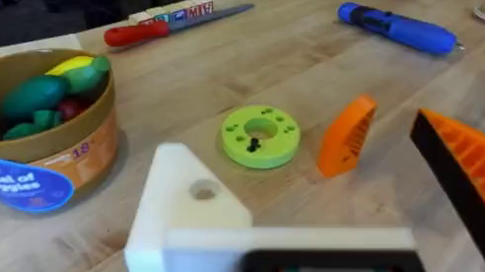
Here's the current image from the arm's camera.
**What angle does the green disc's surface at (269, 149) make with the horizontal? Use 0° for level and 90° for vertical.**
1 deg.

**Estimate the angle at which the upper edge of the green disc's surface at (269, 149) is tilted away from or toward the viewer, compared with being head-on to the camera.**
Away by 45 deg.

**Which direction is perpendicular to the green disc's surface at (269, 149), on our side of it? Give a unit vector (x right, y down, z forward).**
(0.03, -0.72, -0.69)

